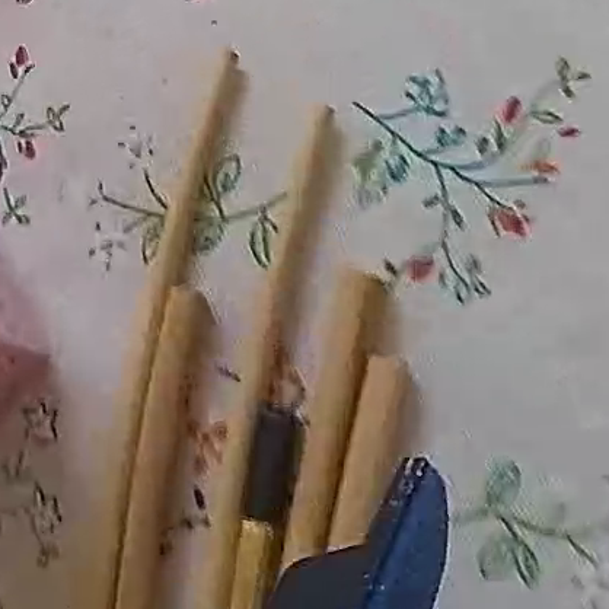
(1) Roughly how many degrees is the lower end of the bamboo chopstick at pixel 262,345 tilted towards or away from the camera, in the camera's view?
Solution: 3 degrees towards the camera
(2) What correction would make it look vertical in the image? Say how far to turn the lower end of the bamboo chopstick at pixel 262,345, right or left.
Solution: turn it 14 degrees right
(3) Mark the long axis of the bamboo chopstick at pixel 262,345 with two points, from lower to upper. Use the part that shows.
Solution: 210,586 and 331,108
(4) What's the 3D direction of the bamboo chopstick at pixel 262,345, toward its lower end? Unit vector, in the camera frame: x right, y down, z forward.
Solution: [-0.26, 0.96, -0.10]
